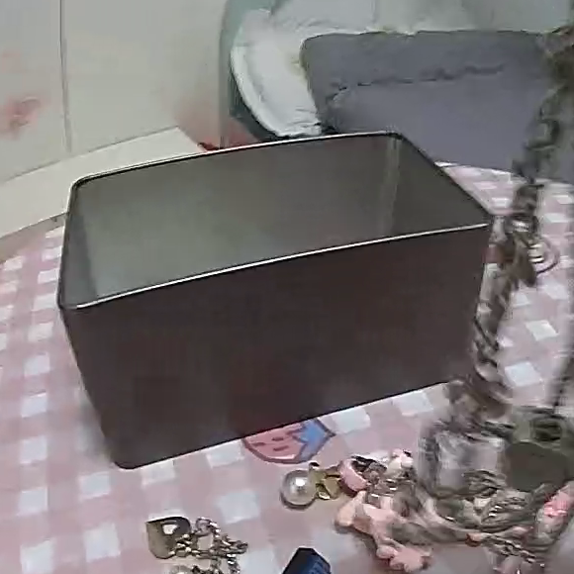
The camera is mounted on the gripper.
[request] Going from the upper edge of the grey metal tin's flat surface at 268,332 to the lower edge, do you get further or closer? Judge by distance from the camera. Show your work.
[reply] Normal (right, down, forward): (0.26, 0.53, -0.81)
Result: Further
